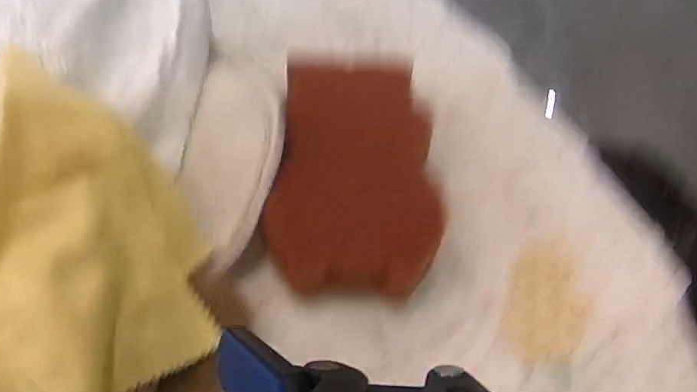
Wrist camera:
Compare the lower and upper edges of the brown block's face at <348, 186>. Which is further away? Upper.
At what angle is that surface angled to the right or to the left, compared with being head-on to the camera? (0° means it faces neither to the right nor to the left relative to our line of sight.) Right by 6°.
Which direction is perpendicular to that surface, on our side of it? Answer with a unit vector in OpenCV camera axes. (0.09, -0.57, -0.82)
